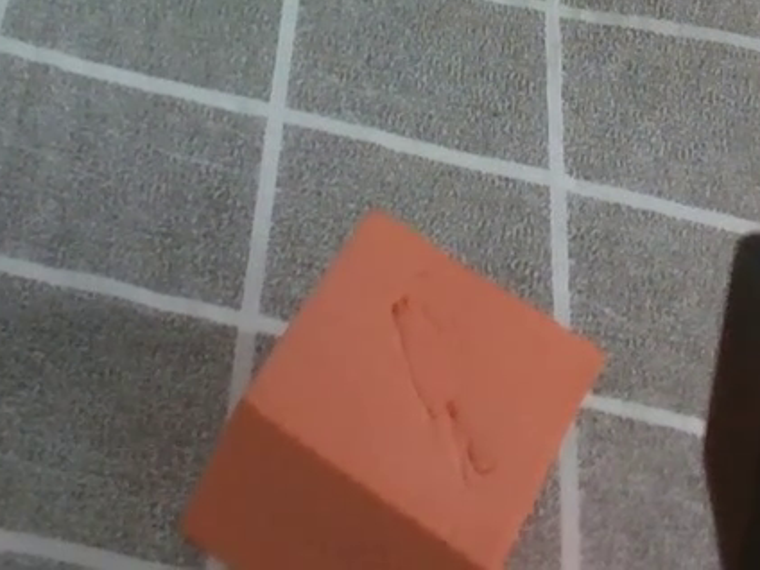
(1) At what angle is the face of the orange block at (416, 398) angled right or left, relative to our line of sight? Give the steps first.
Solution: Normal (right, down, forward): x=0.32, y=-0.50, z=-0.80
Result: 22° right
